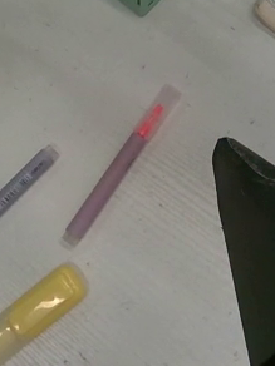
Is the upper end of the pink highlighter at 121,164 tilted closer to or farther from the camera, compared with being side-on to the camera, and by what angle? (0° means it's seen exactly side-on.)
7 deg farther from the camera
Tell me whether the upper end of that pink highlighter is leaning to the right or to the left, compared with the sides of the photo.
to the right
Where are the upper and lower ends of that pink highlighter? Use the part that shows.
174,88 and 66,243
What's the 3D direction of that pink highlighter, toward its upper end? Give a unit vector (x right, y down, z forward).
x=0.57, y=-0.82, z=0.11
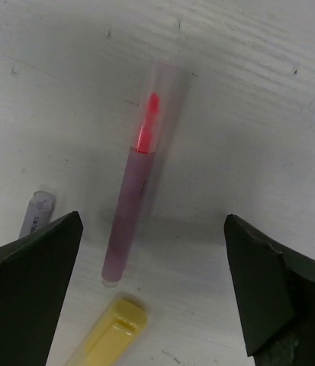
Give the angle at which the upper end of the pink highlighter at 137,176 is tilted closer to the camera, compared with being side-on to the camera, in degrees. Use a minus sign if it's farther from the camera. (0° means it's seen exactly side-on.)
21
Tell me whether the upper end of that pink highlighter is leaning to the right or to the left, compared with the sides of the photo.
to the right
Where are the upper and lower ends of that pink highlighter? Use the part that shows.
165,64 and 110,286
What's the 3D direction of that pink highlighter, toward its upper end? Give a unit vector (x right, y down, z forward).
x=0.25, y=-0.91, z=-0.32
